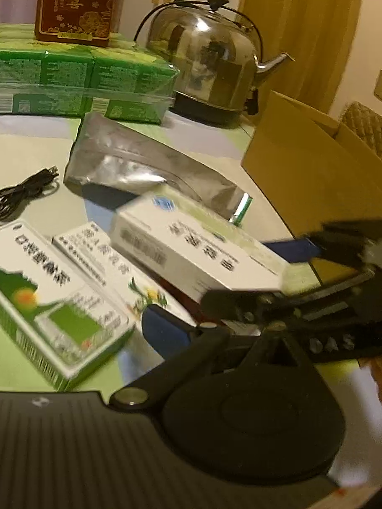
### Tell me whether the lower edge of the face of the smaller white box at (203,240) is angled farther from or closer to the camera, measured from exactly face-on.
closer to the camera

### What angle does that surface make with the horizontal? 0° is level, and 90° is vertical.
8 deg

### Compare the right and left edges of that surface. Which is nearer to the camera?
the left edge

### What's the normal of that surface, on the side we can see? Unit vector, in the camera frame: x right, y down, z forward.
(0.33, -0.73, -0.60)

